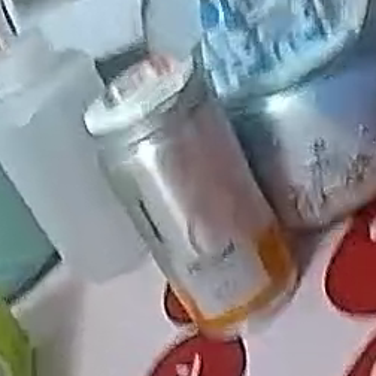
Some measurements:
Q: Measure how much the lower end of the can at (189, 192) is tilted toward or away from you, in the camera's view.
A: away by 22 degrees
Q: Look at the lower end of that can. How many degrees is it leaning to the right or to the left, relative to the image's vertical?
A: right by 27 degrees
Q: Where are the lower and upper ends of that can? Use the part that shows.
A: (255, 315) and (129, 66)
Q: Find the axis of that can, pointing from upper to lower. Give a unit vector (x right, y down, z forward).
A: [0.46, 0.81, 0.37]
